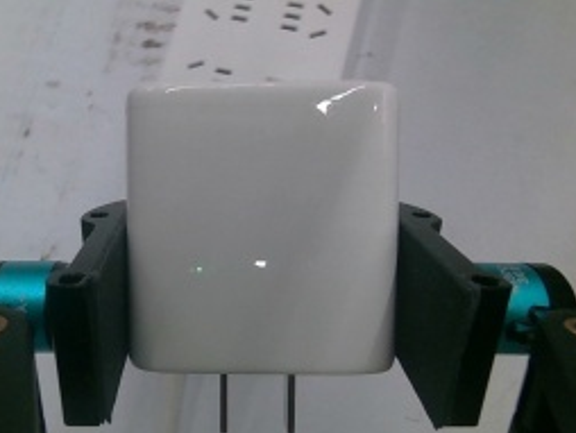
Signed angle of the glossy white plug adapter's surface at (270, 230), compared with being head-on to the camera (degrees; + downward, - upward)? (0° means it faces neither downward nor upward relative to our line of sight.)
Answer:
6
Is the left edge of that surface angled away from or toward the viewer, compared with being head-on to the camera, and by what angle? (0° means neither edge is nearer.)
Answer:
Toward by 4°
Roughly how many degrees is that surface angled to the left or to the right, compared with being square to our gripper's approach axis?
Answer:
Left by 3°
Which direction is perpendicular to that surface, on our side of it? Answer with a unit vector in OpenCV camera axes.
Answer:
(0.10, 0.08, -0.99)
